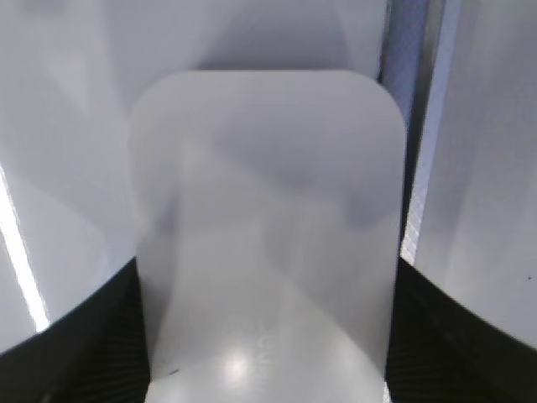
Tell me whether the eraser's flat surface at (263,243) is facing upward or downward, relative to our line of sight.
Down.
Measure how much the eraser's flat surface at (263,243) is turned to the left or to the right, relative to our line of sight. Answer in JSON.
{"direction": "left", "degrees": 1}
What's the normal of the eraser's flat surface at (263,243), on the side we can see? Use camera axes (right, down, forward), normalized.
x=0.00, y=0.21, z=-0.98
